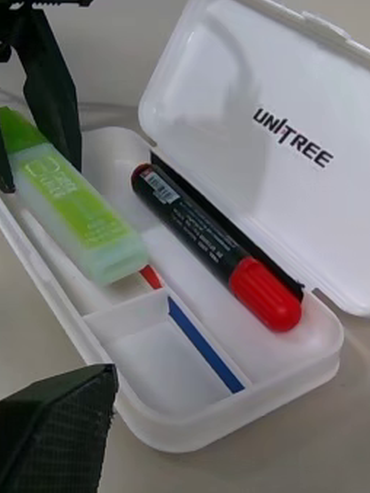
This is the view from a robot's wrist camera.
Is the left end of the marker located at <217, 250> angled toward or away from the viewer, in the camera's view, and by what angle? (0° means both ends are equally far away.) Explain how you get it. Ends: left <136, 169>; right <294, 326>
Axis, right to left (right, down, forward): [-0.51, -0.53, 0.68]
Result: 42 degrees away
